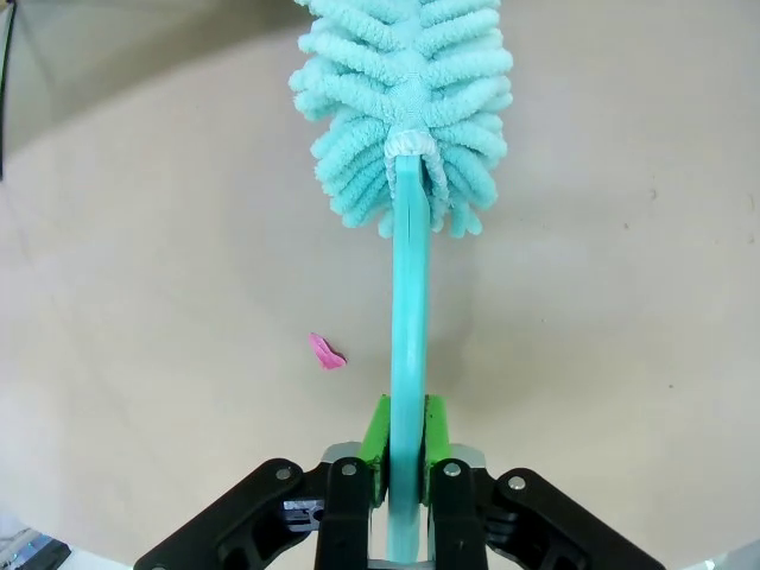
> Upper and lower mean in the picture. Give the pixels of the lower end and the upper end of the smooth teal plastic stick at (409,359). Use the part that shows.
(402,562) and (411,156)
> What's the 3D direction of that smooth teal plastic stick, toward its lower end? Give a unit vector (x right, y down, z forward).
[-0.02, 0.99, -0.13]
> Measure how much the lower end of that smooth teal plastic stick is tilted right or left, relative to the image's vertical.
1° left
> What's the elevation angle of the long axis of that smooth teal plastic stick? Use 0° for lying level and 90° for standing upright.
16°
